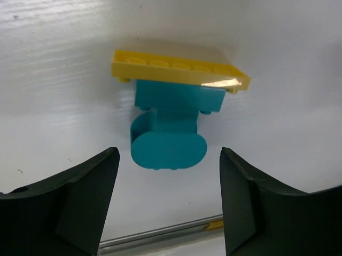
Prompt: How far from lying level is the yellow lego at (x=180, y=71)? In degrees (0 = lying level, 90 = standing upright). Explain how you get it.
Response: Ends: right (x=250, y=80); left (x=111, y=62)
Axis, left to right (right, down, forward): [0.97, 0.06, 0.22]
Up: [0.17, 0.53, -0.83]
Result: 1 degree.

